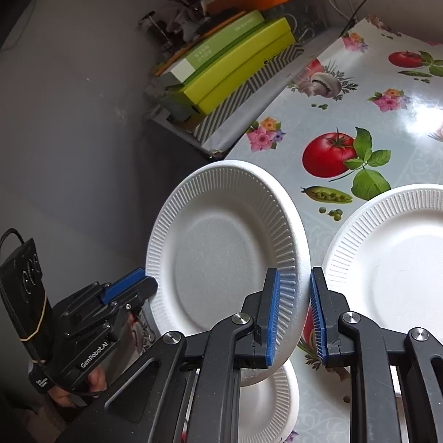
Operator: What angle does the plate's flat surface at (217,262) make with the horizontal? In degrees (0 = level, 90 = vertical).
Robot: 16°
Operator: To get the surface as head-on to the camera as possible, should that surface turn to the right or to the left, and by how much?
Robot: Turn it right by 45°
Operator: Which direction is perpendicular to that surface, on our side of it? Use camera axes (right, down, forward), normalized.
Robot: x=-0.69, y=-0.14, z=-0.71
